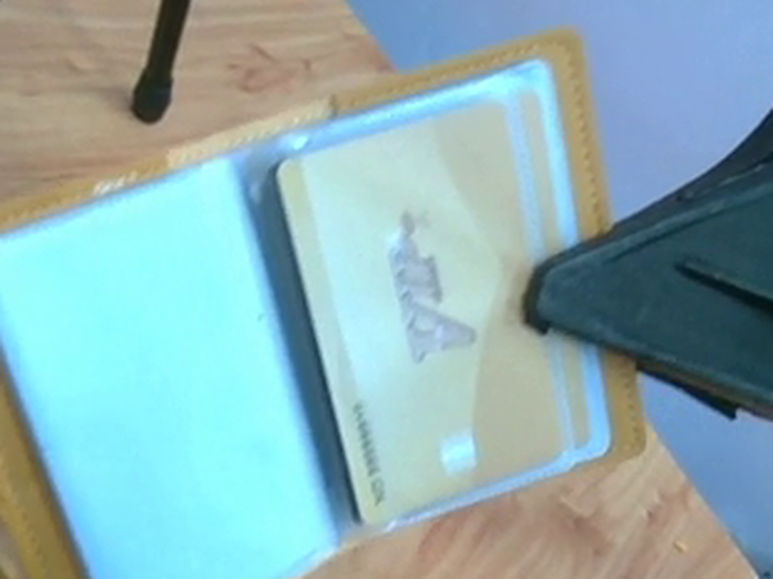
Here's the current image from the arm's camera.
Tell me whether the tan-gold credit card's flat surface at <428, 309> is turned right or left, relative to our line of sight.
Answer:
right
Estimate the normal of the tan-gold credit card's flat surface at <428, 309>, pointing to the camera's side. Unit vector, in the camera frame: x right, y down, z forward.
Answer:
(0.41, 0.06, -0.91)
